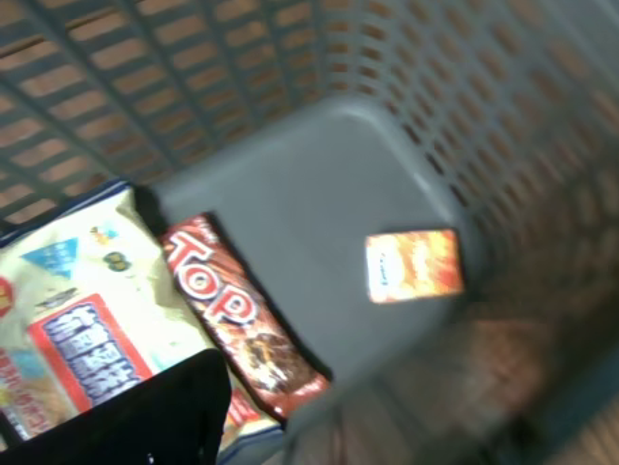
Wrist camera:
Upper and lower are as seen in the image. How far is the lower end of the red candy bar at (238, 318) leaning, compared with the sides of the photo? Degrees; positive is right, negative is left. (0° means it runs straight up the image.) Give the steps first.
Ends: lower (298, 410); upper (177, 224)
Result: 33
